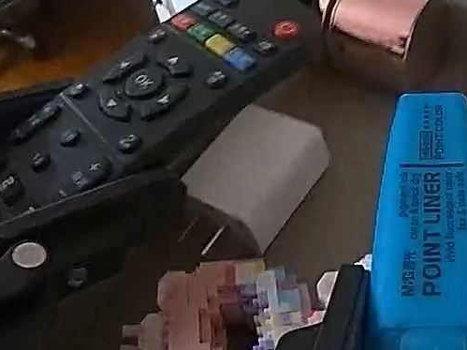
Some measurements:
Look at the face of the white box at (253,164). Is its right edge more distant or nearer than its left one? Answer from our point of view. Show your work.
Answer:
Normal (right, down, forward): (-0.26, -0.62, -0.74)
Result: Nearer.
